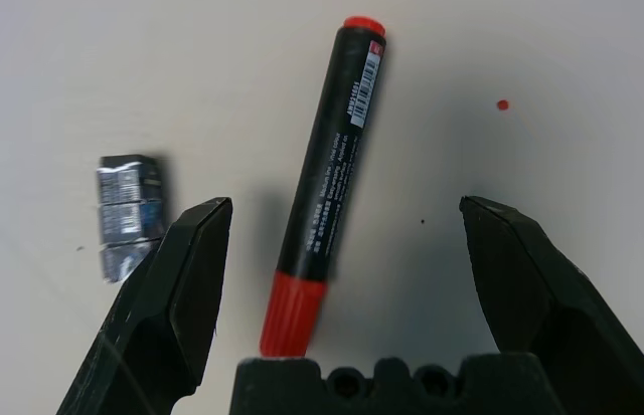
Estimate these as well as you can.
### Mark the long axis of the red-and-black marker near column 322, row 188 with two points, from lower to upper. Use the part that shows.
column 277, row 359 and column 367, row 18

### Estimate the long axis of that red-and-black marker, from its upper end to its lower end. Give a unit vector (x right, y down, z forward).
(-0.26, 0.97, -0.01)

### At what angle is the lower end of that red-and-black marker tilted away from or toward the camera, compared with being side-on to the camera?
toward the camera by 4 deg

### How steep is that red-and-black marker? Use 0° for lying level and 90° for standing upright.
0 deg

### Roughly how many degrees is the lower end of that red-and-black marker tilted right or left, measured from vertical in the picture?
left by 15 deg

